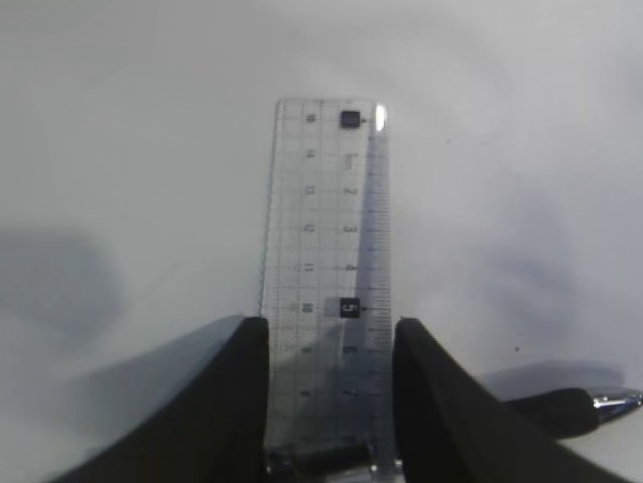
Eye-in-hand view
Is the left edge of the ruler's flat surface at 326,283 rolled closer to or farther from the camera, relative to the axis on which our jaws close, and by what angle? 3 degrees closer to the camera.
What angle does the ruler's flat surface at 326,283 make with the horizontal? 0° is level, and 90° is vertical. 5 degrees.
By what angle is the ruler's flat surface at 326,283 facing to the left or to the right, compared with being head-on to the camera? 4 degrees to the right.
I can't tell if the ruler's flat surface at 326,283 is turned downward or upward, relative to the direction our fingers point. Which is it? Upward.
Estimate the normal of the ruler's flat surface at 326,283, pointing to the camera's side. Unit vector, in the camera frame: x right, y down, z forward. (0.06, -0.14, -0.99)
